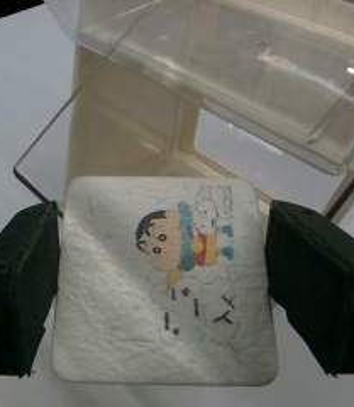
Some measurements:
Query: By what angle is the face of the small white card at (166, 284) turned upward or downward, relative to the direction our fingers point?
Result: 41 degrees up
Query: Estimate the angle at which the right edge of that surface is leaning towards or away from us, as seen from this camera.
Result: 3 degrees away
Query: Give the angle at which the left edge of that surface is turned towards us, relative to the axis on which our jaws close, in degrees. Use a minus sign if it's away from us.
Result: -2
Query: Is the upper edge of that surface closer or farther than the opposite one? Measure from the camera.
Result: farther
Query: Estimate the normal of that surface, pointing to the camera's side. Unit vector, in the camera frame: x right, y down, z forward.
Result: [0.08, -0.39, -0.92]
